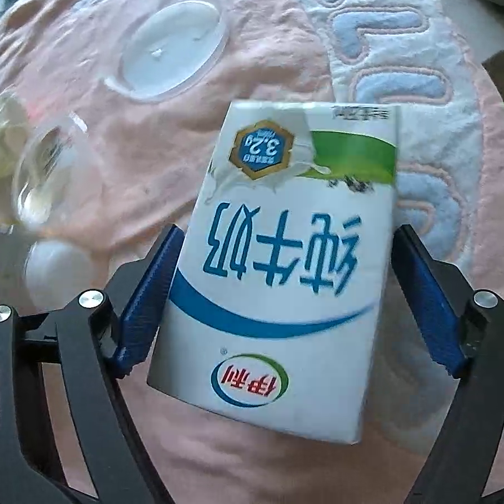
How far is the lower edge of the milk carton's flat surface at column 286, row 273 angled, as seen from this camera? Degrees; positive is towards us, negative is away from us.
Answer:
12
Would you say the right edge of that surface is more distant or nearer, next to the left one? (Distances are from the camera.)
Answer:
Nearer.
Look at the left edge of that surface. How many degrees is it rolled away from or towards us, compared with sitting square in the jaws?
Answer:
11 deg away.
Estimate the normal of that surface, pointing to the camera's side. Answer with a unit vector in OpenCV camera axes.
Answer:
x=-0.28, y=-0.27, z=-0.92
